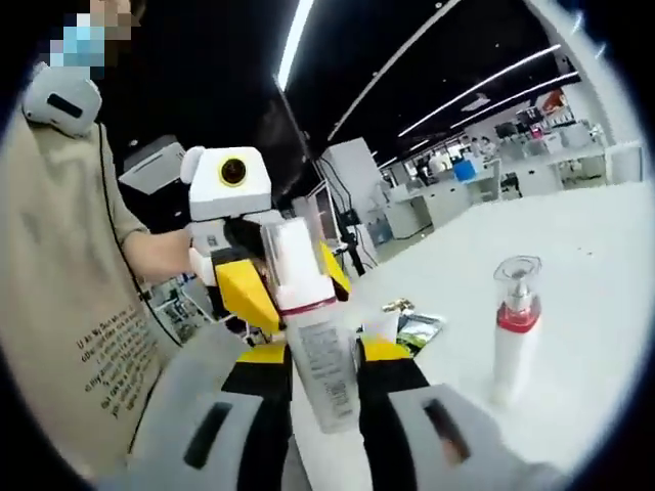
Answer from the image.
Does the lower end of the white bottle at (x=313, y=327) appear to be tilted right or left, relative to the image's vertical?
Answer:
right
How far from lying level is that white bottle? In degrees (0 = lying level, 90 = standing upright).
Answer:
77°
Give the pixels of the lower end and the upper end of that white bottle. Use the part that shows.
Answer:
(x=347, y=429) and (x=285, y=221)
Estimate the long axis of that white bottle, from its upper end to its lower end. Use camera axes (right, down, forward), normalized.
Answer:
[0.26, 0.97, -0.05]
